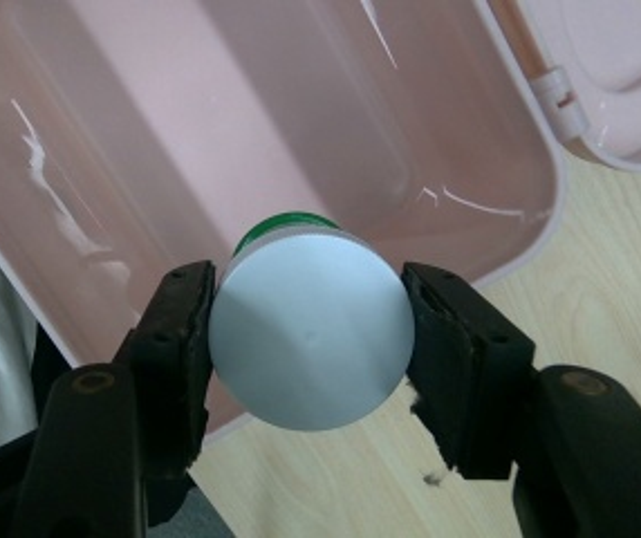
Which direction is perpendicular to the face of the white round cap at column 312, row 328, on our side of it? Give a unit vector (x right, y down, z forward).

[0.14, 0.19, -0.97]

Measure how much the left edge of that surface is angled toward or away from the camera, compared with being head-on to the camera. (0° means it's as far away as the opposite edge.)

Toward by 7 deg

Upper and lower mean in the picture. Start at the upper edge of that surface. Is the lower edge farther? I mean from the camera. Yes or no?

Yes

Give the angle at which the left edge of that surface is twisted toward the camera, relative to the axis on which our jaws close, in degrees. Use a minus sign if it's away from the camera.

1

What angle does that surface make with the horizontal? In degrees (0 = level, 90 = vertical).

2 deg

